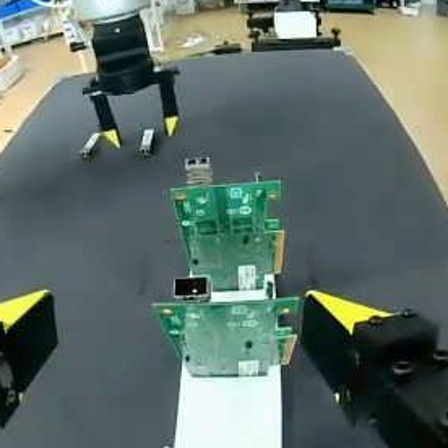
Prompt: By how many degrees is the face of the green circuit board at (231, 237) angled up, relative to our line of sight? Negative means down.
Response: -51

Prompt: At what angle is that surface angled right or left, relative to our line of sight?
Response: right by 4 degrees

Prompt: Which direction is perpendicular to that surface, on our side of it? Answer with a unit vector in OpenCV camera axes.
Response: (0.03, 0.75, -0.66)

